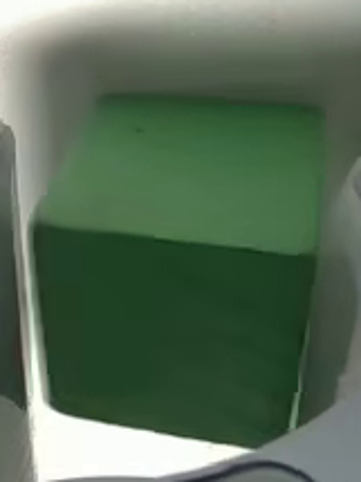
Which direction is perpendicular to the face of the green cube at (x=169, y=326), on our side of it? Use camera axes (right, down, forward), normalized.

(-0.11, 0.49, -0.86)

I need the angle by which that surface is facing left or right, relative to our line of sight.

Left by 9°

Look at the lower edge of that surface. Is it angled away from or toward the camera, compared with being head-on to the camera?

Away from the camera

